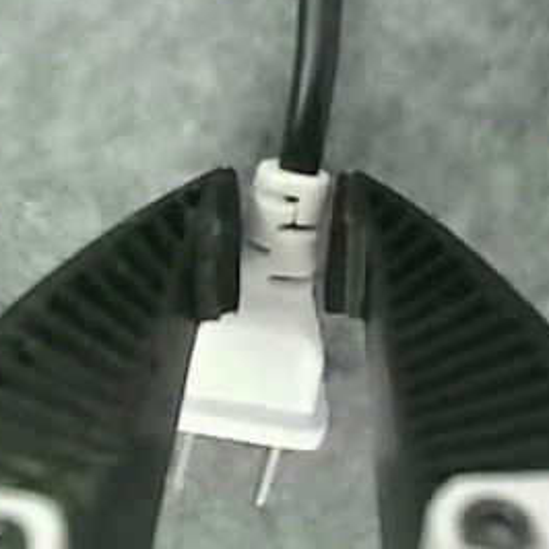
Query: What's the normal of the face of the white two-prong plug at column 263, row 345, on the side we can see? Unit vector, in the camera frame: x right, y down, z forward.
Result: x=0.01, y=0.39, z=-0.92
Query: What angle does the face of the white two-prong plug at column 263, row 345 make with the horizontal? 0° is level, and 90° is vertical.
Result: 6 deg
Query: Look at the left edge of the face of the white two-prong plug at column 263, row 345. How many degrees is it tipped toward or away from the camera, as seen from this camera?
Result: 0 deg
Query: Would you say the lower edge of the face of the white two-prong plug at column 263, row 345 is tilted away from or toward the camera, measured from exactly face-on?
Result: away from the camera
